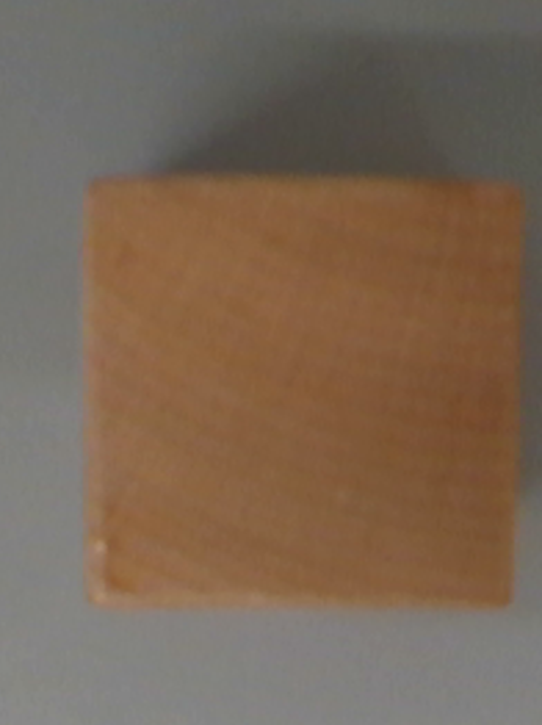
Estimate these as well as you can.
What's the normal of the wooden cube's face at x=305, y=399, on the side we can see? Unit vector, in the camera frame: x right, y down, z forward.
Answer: (-0.03, 0.07, -1.00)
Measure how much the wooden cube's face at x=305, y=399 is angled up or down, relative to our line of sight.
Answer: 5 degrees down
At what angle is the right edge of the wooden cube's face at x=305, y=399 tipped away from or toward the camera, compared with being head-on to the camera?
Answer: 0 degrees
